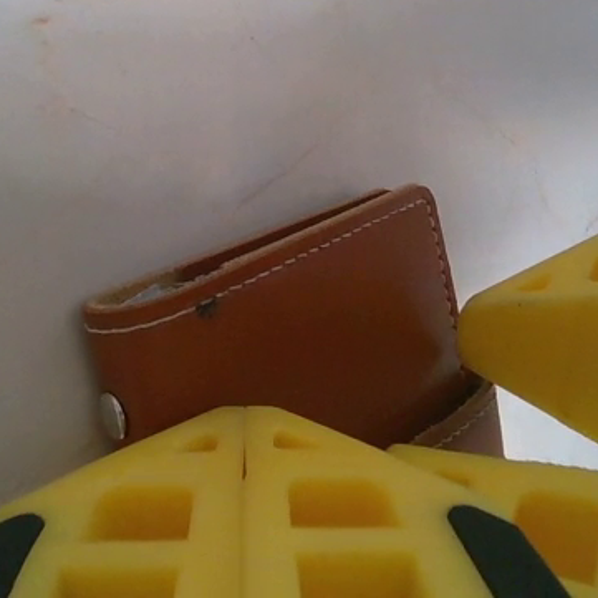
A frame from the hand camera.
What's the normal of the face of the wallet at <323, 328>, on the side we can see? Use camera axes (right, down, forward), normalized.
[0.69, 0.05, -0.73]
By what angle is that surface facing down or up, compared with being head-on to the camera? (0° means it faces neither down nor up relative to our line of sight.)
6 deg down
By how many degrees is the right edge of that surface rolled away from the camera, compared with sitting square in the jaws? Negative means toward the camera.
39
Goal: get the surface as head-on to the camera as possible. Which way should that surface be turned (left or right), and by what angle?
Turn it 46 deg left
